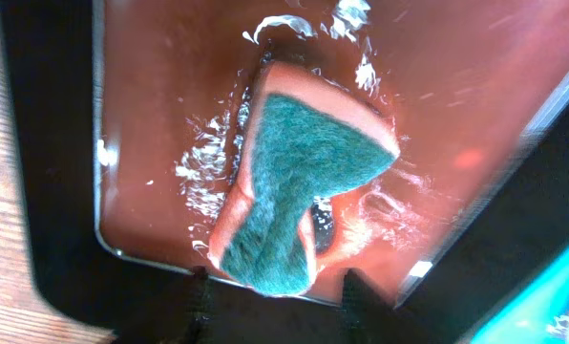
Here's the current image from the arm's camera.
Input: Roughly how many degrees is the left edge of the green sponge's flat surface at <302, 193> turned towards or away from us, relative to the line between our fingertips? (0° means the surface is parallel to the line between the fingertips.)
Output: Away from us by 10°.
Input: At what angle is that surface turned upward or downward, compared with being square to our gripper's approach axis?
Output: Downward by 7°.
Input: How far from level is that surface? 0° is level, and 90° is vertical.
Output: 8°.
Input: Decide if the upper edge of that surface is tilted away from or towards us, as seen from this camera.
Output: Towards us.
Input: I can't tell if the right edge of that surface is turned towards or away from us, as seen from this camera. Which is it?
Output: Towards us.
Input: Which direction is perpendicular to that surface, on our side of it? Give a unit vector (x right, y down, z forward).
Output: [-0.16, 0.54, -0.83]
